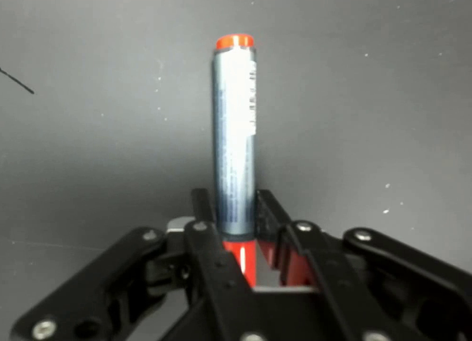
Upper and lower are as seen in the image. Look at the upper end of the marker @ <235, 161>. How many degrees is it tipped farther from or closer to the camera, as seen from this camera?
Closer by 6°
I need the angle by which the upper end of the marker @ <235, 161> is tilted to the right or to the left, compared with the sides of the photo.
Left by 2°
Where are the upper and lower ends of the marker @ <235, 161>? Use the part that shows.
<232, 34> and <239, 285>
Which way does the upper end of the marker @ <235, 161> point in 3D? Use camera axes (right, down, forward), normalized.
[-0.03, -0.99, -0.12]
